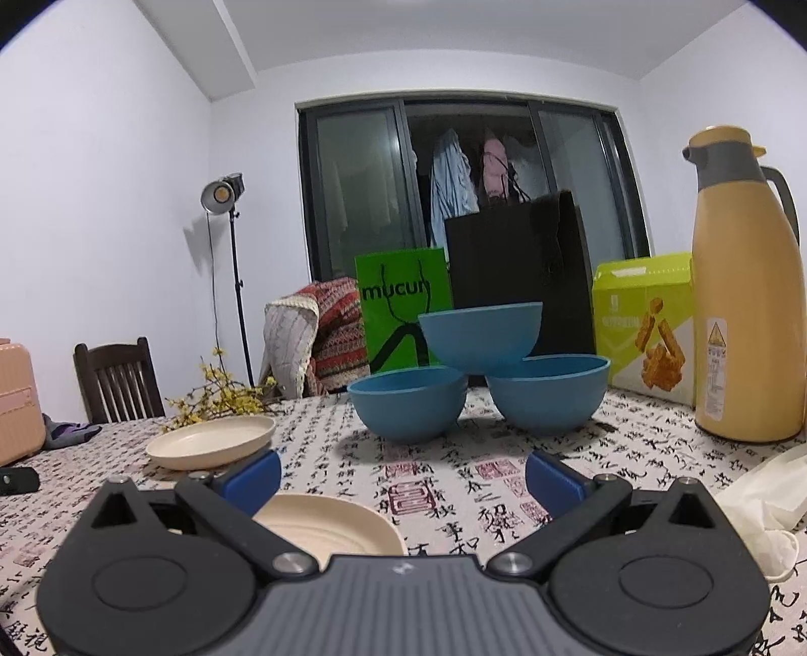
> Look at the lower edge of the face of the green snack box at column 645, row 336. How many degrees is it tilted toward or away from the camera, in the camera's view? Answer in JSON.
{"direction": "away", "degrees": 6}
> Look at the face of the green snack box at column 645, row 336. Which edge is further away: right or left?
The left edge.
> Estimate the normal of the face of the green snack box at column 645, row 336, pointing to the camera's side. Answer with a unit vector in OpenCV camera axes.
[-0.98, 0.10, -0.17]
